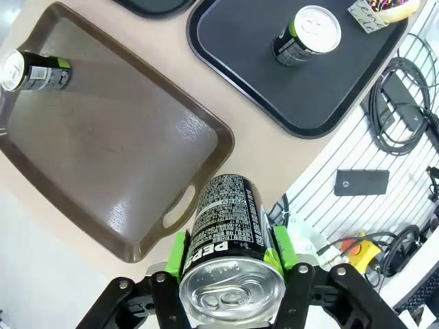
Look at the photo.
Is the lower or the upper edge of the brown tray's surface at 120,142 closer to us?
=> Upper
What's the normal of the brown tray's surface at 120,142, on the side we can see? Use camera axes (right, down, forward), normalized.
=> (-0.01, 0.26, -0.97)
